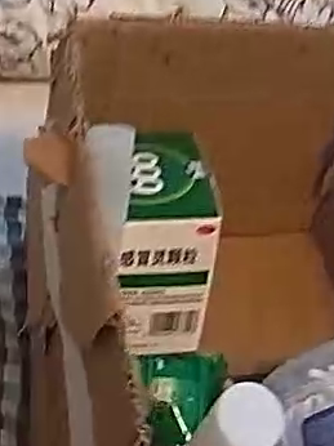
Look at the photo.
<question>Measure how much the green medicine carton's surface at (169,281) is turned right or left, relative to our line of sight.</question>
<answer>14 deg right.</answer>
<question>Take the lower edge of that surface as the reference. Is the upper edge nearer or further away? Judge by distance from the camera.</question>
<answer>Nearer.</answer>
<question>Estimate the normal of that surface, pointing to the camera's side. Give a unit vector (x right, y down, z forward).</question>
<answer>(0.20, 0.51, -0.84)</answer>
